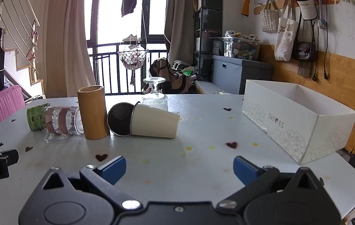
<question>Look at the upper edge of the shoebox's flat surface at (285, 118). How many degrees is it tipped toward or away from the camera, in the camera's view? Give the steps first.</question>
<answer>Normal (right, down, forward): (-0.99, 0.08, -0.10)
Result: 7 degrees toward</answer>
